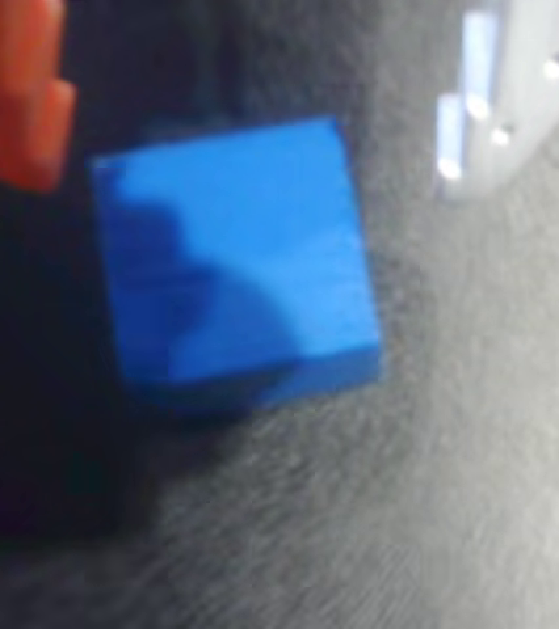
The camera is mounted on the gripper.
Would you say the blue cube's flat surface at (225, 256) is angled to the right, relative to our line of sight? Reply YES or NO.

NO

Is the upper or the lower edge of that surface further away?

upper

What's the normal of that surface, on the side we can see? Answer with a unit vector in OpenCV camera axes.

[-0.11, -0.16, -0.98]

